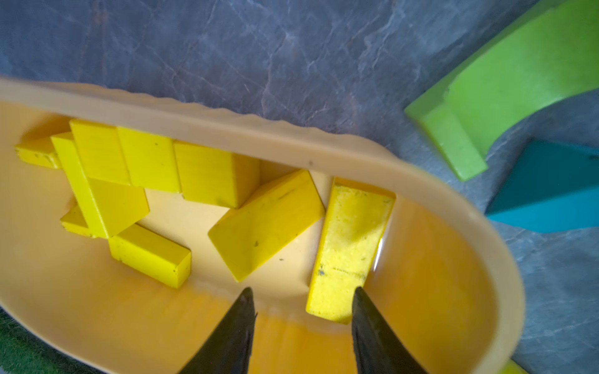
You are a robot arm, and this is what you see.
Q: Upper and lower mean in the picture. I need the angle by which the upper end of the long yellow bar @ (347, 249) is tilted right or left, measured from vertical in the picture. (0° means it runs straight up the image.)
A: 18° right
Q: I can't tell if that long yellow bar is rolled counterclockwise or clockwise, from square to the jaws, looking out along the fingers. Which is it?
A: clockwise
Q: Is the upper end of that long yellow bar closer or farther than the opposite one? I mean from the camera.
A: closer
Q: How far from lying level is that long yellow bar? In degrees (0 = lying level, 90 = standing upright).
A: 1°
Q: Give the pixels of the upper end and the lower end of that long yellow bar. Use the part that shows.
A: (368, 184) and (323, 321)
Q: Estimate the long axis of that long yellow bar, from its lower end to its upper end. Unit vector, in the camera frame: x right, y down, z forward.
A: (0.16, -0.87, -0.47)
